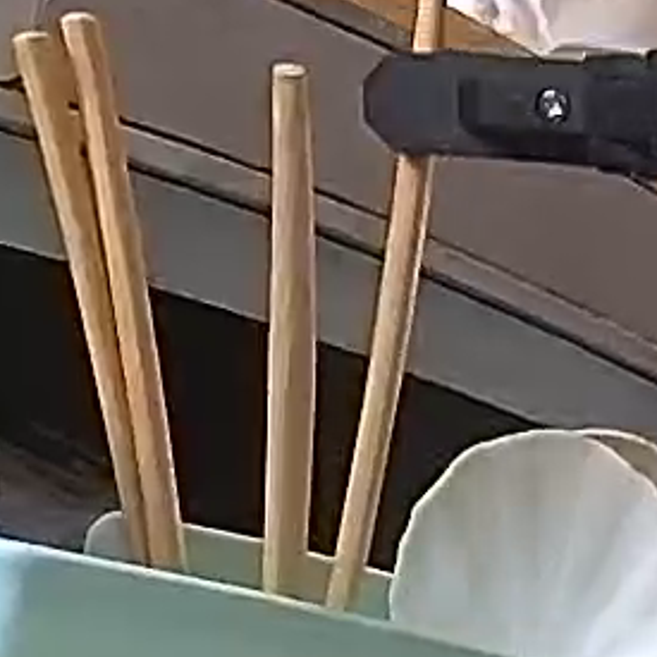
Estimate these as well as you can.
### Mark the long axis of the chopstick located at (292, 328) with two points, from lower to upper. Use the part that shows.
(282, 596) and (289, 62)

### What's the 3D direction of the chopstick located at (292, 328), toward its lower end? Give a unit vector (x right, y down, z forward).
[-0.06, 0.94, 0.33]

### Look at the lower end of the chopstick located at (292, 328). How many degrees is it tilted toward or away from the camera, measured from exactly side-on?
away by 20 deg

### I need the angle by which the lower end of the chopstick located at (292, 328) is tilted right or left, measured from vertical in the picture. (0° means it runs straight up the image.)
left by 1 deg

